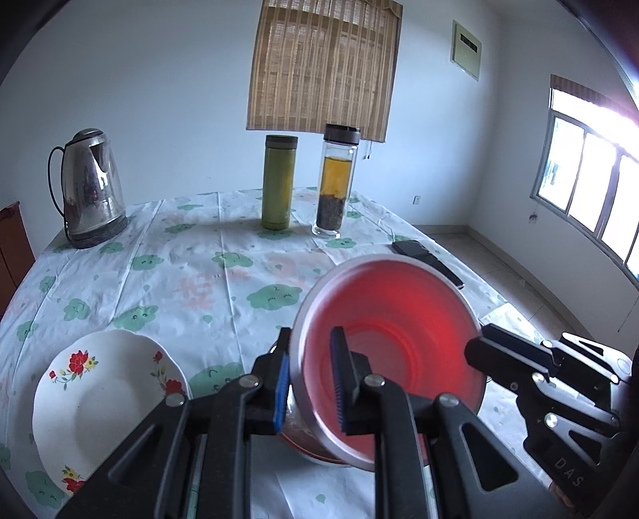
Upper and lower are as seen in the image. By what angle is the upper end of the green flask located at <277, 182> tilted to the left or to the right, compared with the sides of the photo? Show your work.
Ends: upper <281, 135>; lower <274, 230>
Result: Right by 4°.
